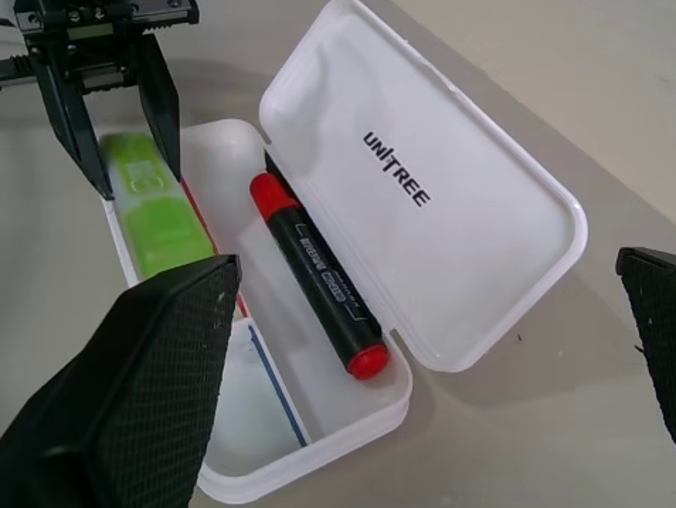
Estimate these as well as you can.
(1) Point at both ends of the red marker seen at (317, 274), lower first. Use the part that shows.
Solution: (375, 374) and (259, 174)
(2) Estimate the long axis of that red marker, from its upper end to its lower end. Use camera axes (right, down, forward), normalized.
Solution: x=0.43, y=0.69, z=-0.58
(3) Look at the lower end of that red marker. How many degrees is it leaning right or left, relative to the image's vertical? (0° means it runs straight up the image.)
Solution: right by 30°
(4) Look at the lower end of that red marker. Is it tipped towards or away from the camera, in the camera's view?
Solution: towards the camera
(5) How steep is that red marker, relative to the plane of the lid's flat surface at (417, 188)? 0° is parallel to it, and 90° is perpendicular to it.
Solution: 1°
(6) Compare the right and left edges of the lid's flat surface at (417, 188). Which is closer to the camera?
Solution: the right edge
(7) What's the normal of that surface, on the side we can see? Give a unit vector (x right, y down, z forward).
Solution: x=-0.68, y=-0.15, z=-0.71
